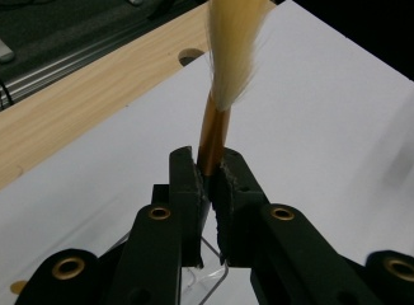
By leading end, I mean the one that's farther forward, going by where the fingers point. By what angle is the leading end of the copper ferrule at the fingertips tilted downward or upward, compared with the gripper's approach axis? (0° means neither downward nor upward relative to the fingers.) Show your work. Ends: lower <207, 176>; upper <220, 94>
Axis, upper to lower (right, down, forward): x=-0.11, y=0.83, z=0.55
Fingers: x=-0.10, y=-0.30, z=0.95
Result: downward by 74 degrees
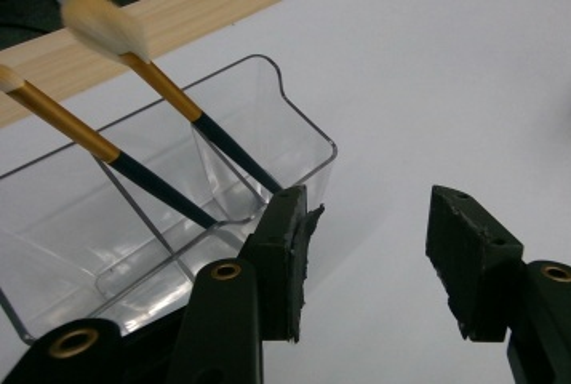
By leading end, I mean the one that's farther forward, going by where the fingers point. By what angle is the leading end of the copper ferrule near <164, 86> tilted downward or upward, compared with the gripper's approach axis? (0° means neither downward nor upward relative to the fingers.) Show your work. Ends: right <197, 117>; left <126, 51>
Axis, left to right (right, down, forward): x=0.47, y=0.45, z=0.76
Fingers: x=0.15, y=-0.30, z=0.94
Result: downward by 46 degrees
